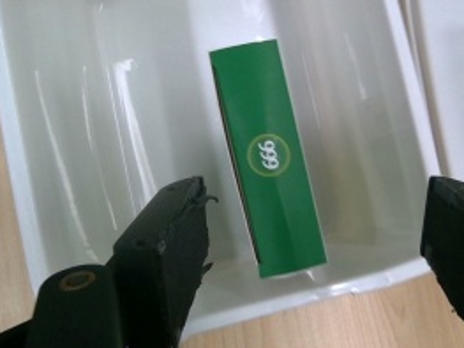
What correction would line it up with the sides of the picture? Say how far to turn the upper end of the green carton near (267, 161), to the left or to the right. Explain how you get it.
Ends: upper (238, 46); lower (294, 271)
Result: Turn it 14 degrees right.

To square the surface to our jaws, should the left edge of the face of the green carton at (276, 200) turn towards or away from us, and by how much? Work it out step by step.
Normal (right, down, forward): [-0.09, -0.04, -1.00]
Line between the fingertips: [0.99, 0.00, -0.13]
Result: Turn it 2 degrees away from us.

